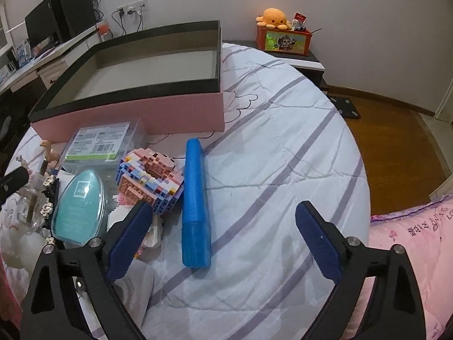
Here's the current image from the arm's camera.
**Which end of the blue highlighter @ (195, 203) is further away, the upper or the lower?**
Upper

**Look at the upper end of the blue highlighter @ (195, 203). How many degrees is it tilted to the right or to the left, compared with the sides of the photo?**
Left by 2°

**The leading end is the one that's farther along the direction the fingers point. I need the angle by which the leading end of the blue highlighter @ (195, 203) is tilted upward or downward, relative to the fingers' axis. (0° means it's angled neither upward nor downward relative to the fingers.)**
Up by 38°

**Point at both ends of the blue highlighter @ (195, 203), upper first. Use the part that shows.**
(194, 138) and (199, 268)

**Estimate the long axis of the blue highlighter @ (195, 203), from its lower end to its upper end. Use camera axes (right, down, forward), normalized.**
[-0.11, -0.85, 0.52]

